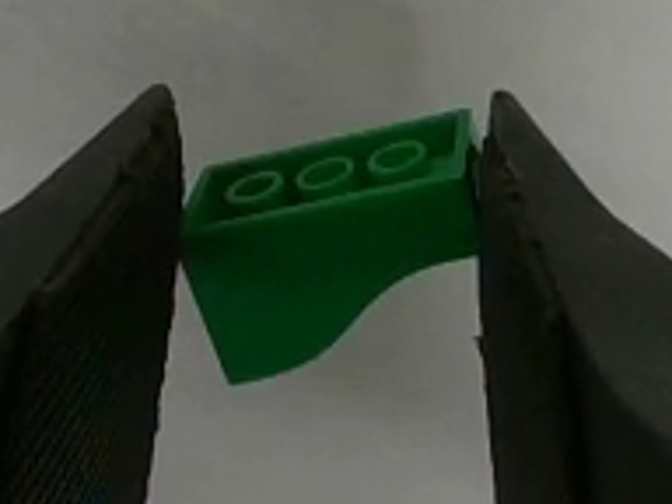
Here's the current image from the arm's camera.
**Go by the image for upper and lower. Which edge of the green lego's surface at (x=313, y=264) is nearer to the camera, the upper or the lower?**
The upper edge.

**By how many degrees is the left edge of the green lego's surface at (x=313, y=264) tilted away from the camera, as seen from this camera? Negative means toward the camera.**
5

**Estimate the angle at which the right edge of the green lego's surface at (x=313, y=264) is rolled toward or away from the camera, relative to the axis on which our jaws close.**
1 degree toward the camera.

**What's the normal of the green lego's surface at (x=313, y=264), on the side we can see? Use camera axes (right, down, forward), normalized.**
(-0.06, 0.55, -0.83)

